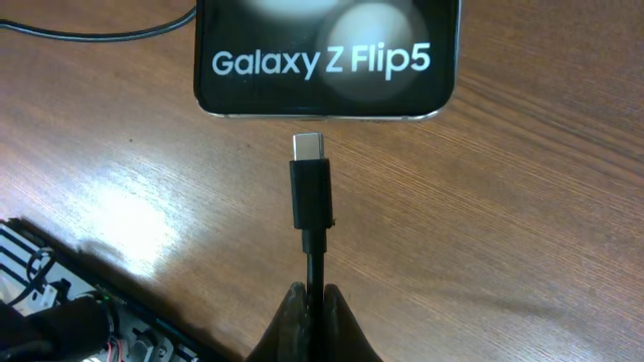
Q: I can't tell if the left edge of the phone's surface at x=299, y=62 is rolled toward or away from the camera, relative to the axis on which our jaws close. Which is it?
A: Away.
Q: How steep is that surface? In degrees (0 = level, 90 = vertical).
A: 7 degrees.
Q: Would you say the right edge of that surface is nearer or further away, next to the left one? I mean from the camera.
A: Nearer.
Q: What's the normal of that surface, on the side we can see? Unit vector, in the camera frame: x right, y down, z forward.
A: (-0.20, 0.08, -0.98)
